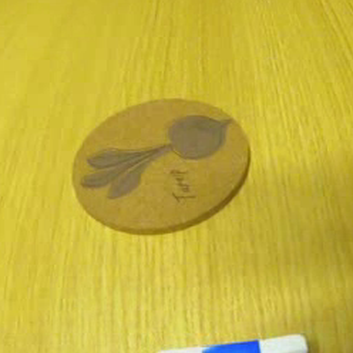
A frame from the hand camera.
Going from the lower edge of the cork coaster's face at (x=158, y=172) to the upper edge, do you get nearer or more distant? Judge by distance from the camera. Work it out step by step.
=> Normal (right, down, forward): [-0.19, -0.59, -0.79]
Result: More distant.
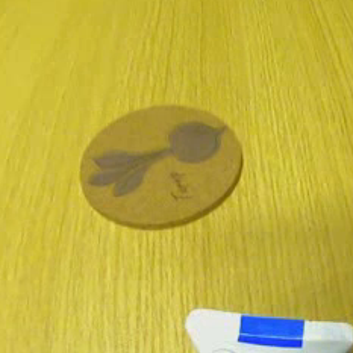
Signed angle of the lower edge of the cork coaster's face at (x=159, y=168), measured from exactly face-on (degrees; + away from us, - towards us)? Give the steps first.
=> Normal (right, down, forward): [-0.17, -0.60, -0.78]
Result: -39
